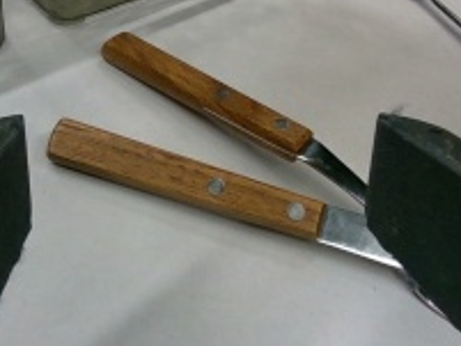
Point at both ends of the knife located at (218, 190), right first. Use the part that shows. (405, 251) and (50, 135)
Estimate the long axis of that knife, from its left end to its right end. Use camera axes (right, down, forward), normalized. (0.95, 0.30, 0.03)
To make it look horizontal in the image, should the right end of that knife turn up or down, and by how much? turn it up by 18°
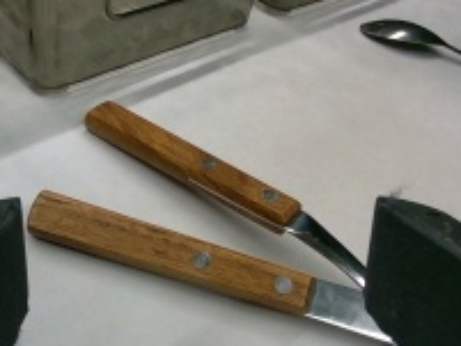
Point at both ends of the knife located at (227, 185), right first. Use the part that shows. (374, 267) and (89, 109)
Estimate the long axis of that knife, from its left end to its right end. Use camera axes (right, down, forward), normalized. (0.84, 0.46, -0.30)
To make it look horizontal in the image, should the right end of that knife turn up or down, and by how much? turn it up by 29°
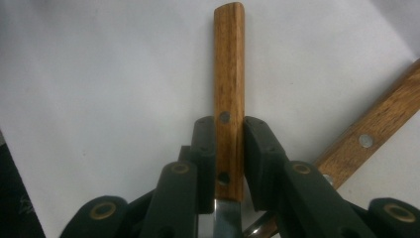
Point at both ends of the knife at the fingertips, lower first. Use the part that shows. (229, 237) and (228, 2)
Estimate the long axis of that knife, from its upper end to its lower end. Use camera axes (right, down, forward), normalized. (-0.01, 0.99, -0.11)
